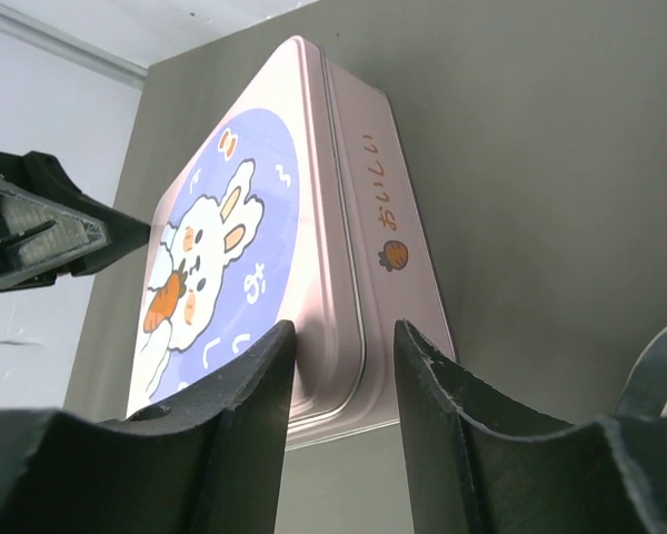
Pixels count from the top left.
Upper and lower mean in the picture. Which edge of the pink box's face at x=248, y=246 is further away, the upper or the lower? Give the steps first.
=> Normal (right, down, forward): (-0.76, -0.23, -0.60)
Result: upper
